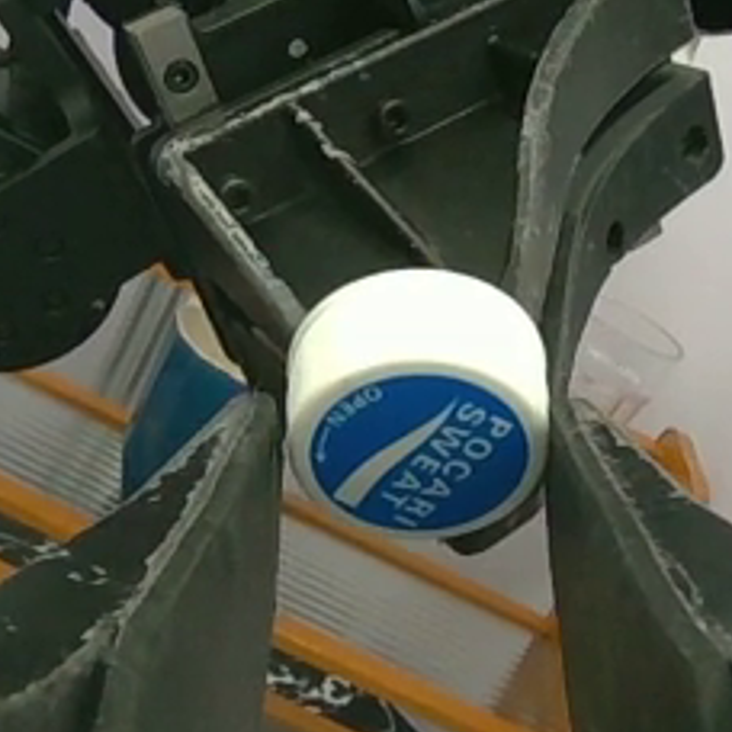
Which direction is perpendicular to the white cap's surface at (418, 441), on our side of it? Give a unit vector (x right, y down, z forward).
[-0.03, 0.63, -0.78]
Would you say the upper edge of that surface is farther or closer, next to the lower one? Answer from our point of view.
Closer
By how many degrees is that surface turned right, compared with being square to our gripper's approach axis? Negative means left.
0
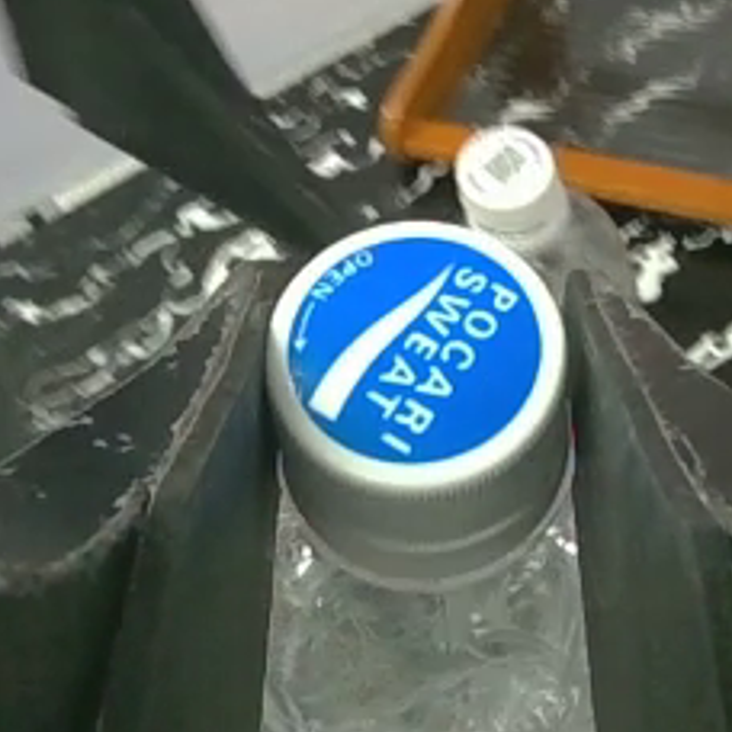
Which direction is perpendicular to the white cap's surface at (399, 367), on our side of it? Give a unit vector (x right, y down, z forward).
[-0.10, -0.40, -0.91]
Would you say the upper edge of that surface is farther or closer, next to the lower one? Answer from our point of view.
Farther
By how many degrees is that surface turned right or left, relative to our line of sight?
5° left
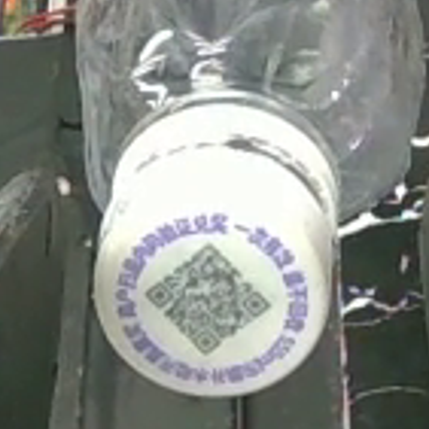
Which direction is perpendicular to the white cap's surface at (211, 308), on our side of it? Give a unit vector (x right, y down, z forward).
[-0.04, 0.58, -0.82]
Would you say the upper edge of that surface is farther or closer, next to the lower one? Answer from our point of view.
Closer
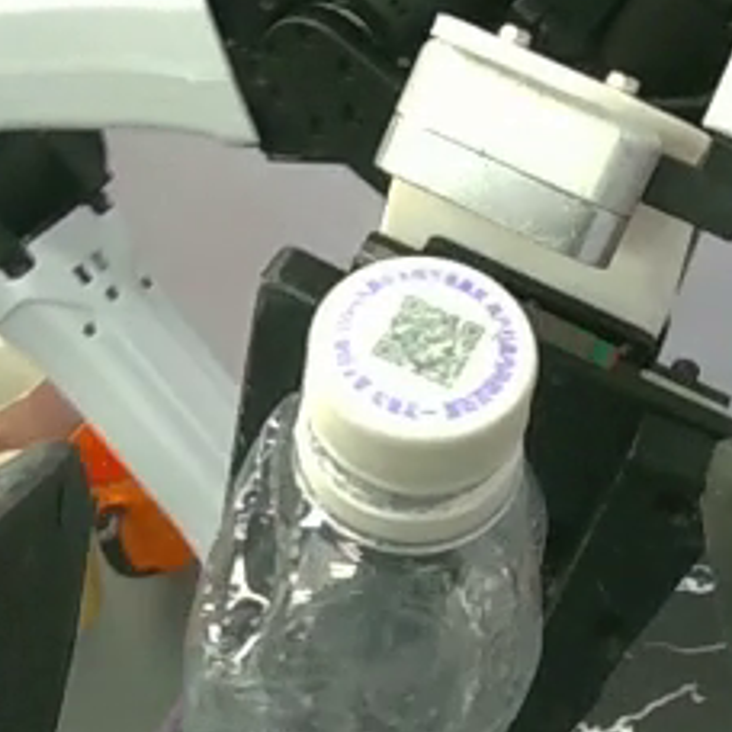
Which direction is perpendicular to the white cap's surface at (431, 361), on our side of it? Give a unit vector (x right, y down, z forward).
[0.08, -0.56, -0.83]
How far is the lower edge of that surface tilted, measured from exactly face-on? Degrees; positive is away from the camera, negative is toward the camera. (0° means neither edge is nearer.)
-34
